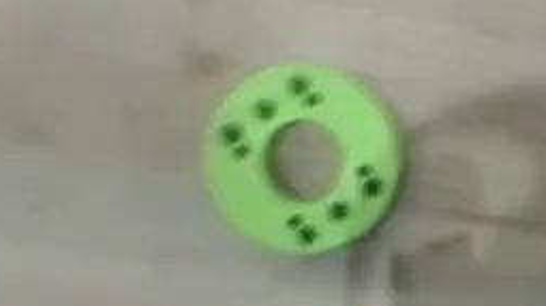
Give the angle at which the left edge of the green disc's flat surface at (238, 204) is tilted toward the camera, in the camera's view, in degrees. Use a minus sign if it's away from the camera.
-15
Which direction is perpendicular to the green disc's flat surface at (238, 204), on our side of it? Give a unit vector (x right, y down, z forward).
x=-0.22, y=-0.01, z=-0.98
